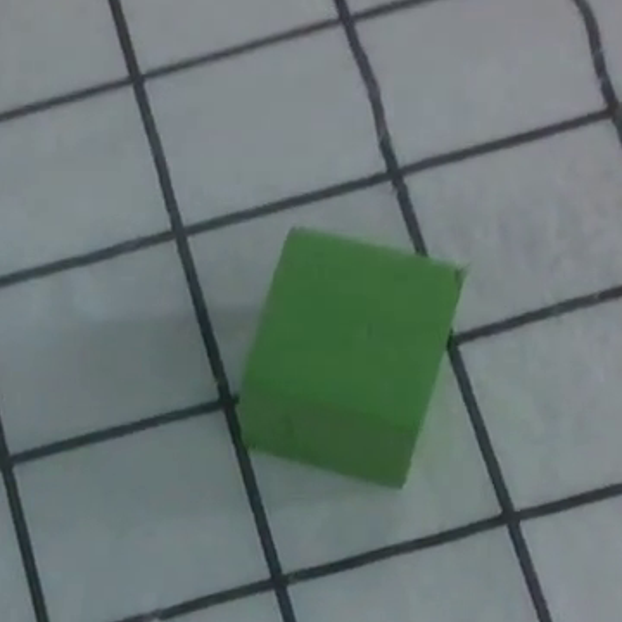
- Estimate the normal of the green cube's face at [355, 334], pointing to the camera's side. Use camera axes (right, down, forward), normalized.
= (0.01, -0.38, -0.92)
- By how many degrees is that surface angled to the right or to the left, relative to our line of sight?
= 2° to the right
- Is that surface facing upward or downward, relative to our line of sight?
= upward
